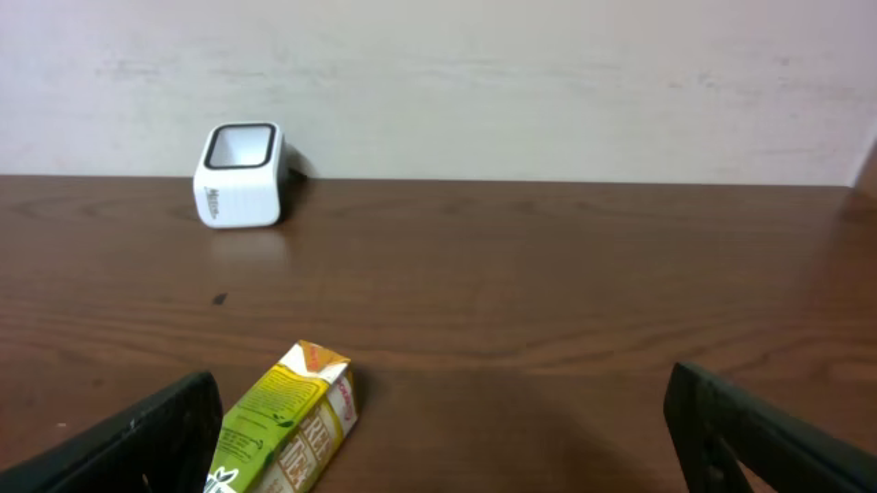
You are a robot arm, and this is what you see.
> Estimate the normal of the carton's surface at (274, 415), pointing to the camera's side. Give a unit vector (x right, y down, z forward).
(0.07, -0.87, -0.50)
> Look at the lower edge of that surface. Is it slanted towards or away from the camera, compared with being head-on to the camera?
Towards
